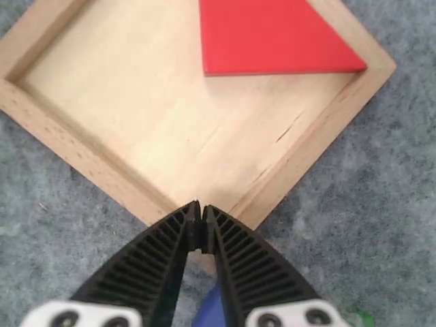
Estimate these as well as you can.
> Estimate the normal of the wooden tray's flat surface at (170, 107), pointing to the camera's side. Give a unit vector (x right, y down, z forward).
[0.10, 0.11, -0.99]
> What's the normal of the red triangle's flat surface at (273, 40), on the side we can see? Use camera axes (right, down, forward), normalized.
[0.09, 0.11, -0.99]
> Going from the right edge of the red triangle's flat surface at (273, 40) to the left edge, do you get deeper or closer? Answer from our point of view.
closer
